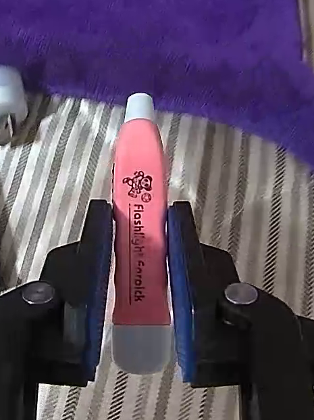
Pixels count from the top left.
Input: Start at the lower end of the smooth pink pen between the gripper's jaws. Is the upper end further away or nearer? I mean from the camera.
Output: Further away.
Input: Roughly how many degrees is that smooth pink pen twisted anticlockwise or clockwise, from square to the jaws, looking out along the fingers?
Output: 2 degrees anticlockwise.
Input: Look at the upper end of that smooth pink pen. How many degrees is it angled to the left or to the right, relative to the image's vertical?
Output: 1 degree to the left.
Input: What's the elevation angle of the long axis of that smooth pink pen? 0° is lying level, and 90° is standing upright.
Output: 6 degrees.
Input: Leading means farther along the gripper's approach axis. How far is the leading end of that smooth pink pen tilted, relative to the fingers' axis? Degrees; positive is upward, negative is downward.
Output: 48
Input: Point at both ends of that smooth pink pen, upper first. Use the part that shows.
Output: (138, 94) and (144, 374)
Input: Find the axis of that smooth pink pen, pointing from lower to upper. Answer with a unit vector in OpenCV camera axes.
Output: (-0.03, -0.97, 0.23)
